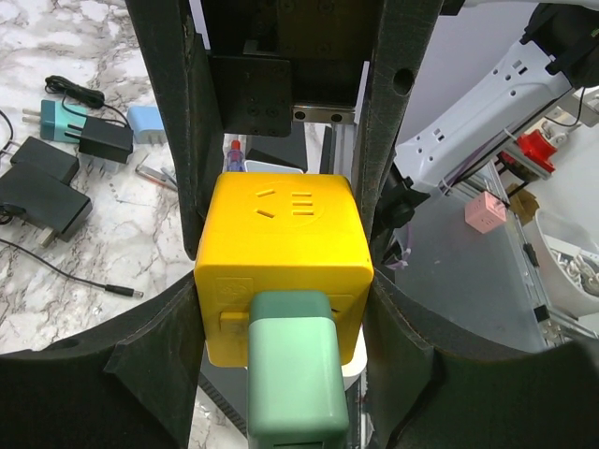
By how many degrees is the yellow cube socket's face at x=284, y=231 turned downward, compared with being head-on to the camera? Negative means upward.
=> -48
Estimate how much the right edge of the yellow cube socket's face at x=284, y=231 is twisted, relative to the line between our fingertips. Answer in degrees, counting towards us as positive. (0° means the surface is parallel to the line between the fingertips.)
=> -3
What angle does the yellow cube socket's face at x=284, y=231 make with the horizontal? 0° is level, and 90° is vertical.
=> 28 degrees
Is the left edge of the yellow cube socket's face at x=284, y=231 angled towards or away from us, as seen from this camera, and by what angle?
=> 2 degrees towards
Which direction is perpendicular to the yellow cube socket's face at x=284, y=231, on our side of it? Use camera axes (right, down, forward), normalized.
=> [0.05, -0.76, -0.65]
